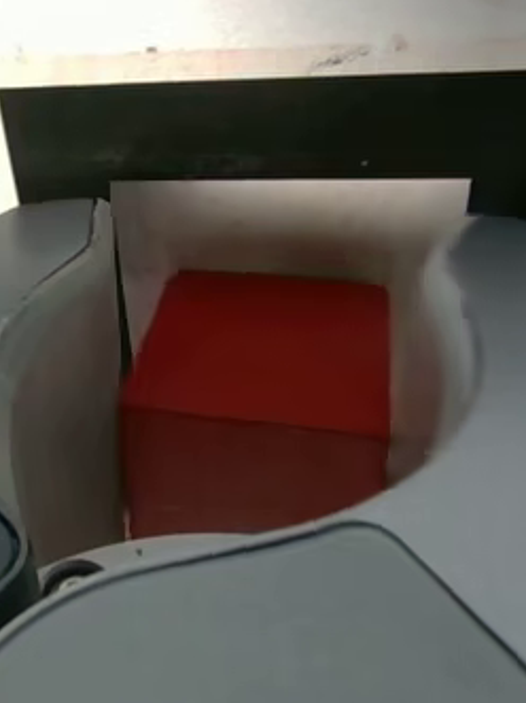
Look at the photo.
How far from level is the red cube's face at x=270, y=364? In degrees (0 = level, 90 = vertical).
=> 90 degrees
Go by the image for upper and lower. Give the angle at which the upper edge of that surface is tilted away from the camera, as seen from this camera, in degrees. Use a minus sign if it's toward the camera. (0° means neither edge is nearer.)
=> 50
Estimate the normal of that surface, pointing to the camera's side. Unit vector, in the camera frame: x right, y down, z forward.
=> x=0.04, y=-0.78, z=-0.63
